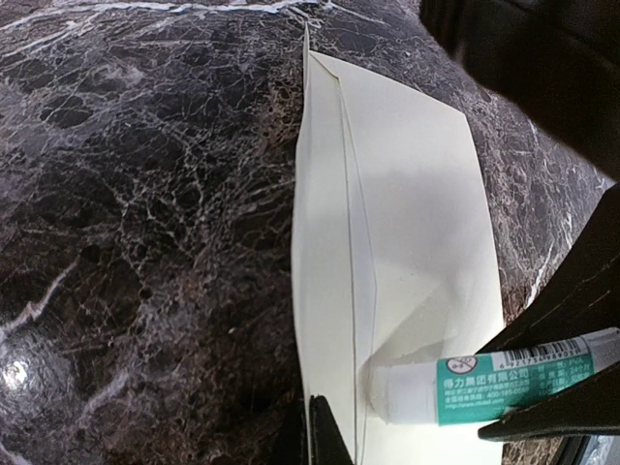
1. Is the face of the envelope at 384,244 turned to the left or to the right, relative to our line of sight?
right
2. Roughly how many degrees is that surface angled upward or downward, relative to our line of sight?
19° up
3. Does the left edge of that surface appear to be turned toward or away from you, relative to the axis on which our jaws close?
toward
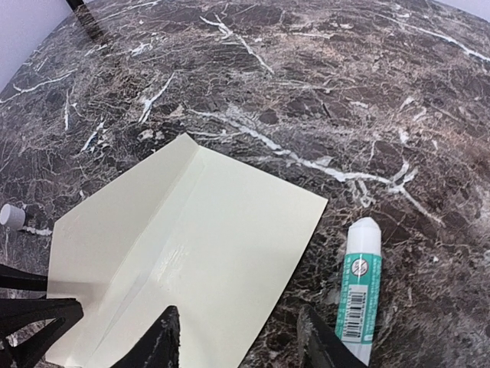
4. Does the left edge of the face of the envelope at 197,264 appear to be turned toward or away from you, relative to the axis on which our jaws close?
away
